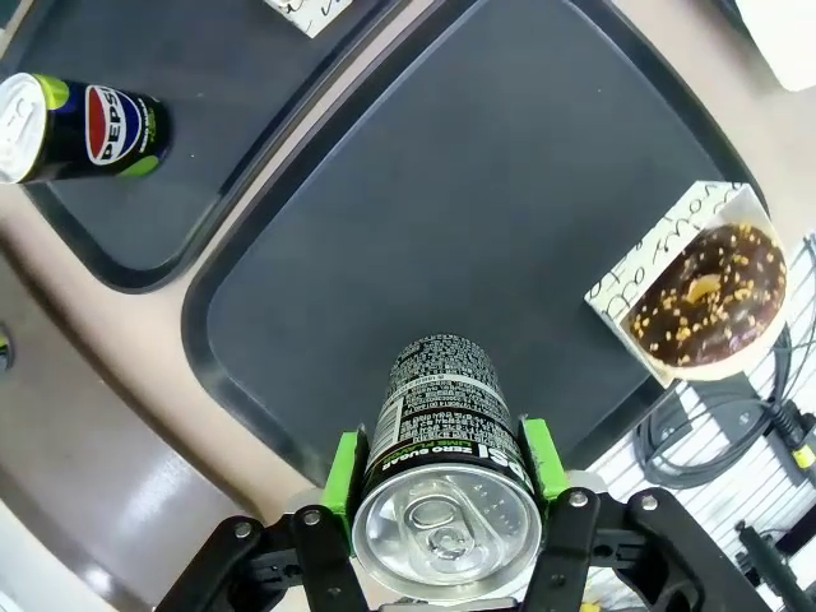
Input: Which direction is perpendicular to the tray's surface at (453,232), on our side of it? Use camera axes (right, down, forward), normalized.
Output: (-0.06, 0.27, -0.96)
